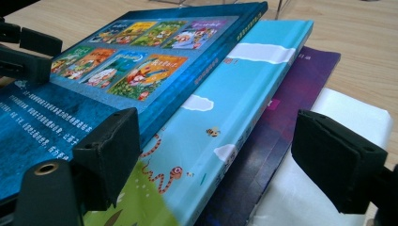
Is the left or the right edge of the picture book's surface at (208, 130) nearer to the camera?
The right edge

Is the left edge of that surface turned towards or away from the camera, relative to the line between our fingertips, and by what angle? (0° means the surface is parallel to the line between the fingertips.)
15° away from the camera

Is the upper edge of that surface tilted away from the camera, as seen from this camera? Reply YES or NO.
YES

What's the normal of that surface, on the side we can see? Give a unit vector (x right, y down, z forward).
(-0.25, -0.69, -0.68)

